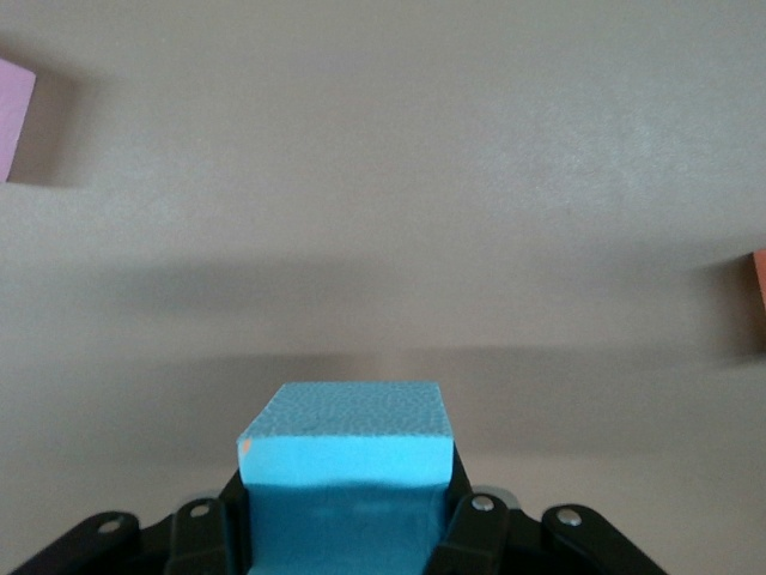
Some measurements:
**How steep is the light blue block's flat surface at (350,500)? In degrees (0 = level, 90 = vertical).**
3°

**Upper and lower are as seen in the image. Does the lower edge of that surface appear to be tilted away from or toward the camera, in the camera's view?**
away

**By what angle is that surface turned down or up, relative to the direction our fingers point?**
2° down

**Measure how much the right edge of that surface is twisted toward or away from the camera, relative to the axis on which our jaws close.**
1° toward

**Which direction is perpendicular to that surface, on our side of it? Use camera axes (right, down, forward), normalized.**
(-0.01, 0.15, -0.99)

